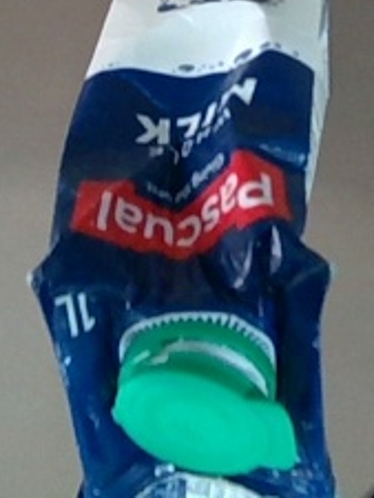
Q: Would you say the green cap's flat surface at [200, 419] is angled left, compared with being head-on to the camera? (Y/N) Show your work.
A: Normal (right, down, forward): [-0.21, 0.70, -0.68]
Result: Y
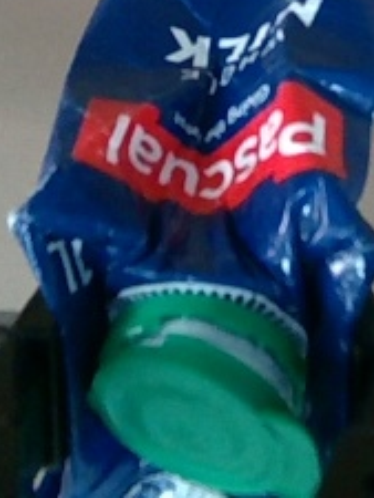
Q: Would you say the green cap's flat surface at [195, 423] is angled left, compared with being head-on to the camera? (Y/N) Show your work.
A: Normal (right, down, forward): [-0.30, 0.62, -0.73]
Result: Y
